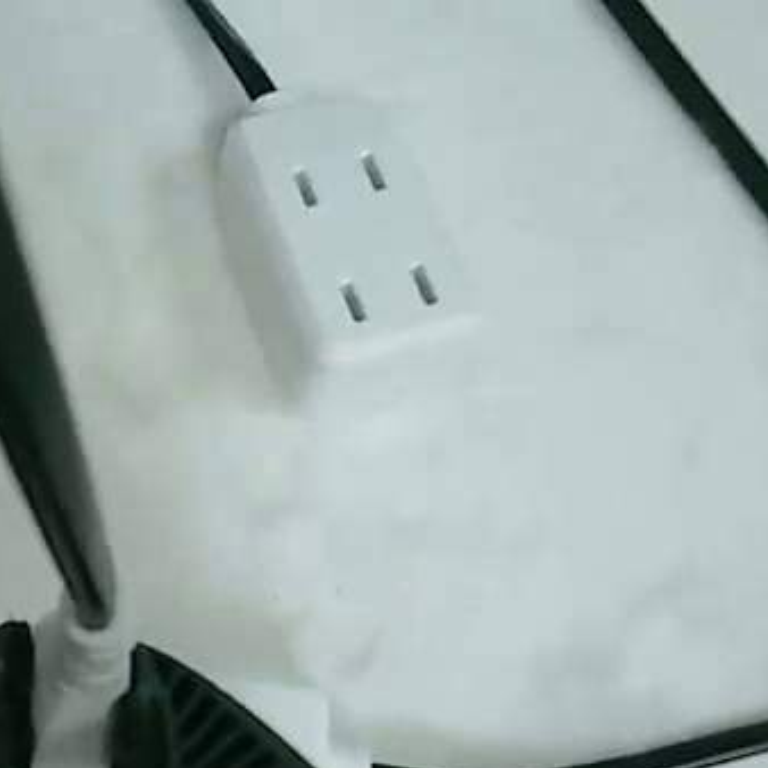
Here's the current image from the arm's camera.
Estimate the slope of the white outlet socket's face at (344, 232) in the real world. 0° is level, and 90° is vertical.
2°.
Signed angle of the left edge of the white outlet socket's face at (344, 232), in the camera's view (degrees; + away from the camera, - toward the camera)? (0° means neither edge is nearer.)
-19
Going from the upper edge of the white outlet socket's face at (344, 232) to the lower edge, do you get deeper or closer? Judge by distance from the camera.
Closer.
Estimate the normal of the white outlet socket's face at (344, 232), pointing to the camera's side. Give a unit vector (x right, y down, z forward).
(0.32, -0.41, -0.86)
